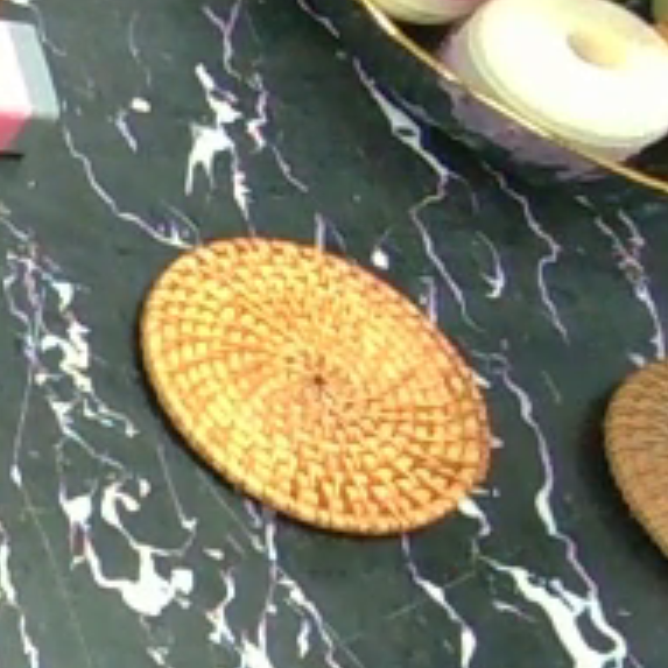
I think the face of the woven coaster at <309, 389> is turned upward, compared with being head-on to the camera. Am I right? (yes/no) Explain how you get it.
Normal (right, down, forward): x=0.57, y=-0.54, z=-0.61
Result: yes
